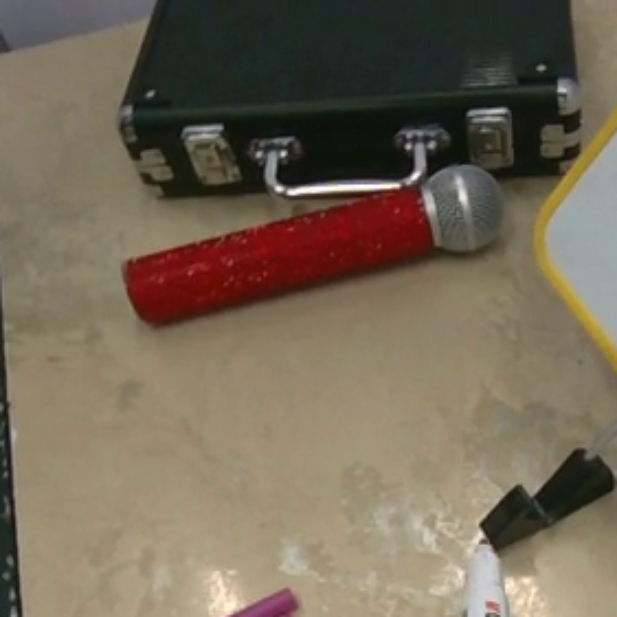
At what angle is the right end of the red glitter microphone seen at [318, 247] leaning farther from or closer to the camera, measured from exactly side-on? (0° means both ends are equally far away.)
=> closer to the camera by 4°
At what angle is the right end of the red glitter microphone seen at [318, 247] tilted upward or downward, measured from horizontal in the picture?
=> upward by 14°
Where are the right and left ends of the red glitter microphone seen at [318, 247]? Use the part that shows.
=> [502, 201] and [128, 295]
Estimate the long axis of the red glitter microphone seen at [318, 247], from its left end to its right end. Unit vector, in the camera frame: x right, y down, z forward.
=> x=0.96, y=-0.26, z=-0.10
